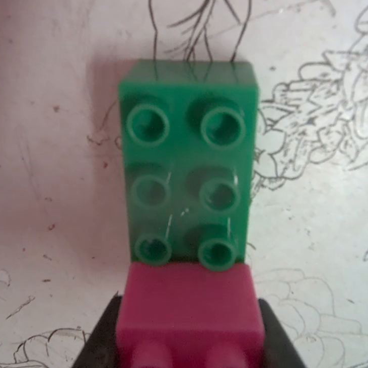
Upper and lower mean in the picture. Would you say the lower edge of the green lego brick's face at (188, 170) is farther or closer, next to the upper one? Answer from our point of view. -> farther
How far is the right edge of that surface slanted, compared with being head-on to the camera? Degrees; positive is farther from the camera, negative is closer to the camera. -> -3
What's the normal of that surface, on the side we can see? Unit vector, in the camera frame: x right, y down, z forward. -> (-0.06, 0.49, -0.87)
